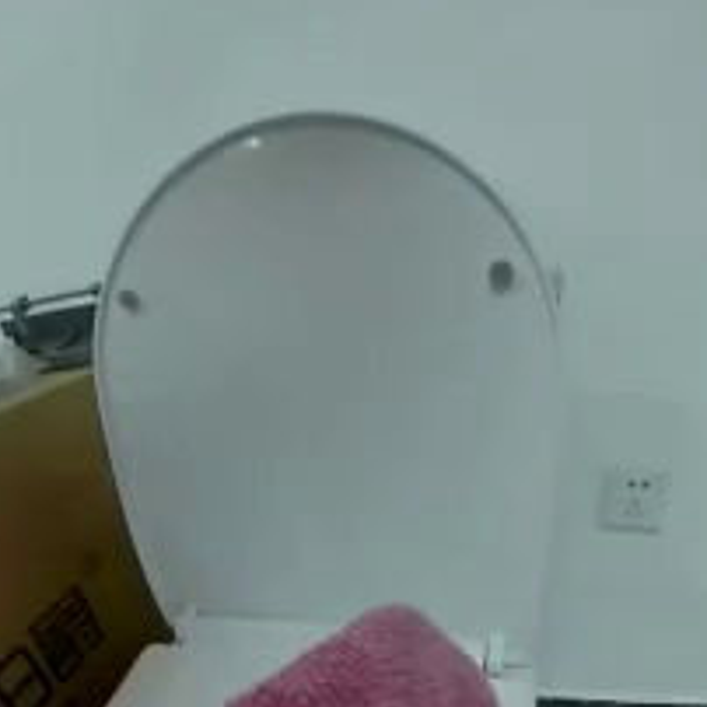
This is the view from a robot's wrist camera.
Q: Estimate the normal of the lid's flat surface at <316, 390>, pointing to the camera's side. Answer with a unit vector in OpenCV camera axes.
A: x=-0.28, y=0.11, z=-0.95
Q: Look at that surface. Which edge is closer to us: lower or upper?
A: Upper
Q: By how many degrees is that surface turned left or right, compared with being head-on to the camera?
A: Left by 20°
